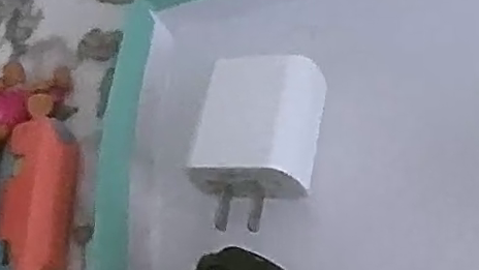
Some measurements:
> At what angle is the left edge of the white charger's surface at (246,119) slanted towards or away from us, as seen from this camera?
26 deg away
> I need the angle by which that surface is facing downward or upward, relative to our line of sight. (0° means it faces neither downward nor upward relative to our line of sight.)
30 deg up
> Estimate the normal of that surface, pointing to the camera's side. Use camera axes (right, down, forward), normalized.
(-0.39, -0.45, -0.80)
